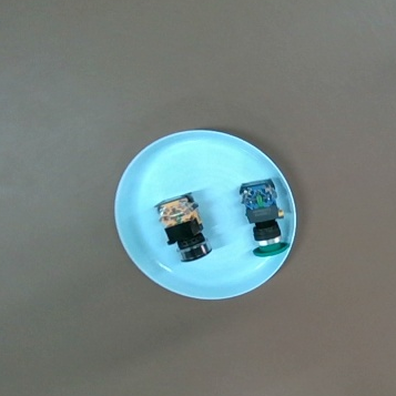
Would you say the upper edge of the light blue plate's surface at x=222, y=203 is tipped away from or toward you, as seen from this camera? Toward me
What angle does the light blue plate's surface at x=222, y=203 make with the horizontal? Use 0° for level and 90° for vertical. 0°
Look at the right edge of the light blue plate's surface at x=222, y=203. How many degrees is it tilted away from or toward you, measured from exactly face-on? 6° toward me
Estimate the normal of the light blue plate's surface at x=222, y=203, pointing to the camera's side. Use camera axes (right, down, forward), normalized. (-0.16, 0.23, -0.96)
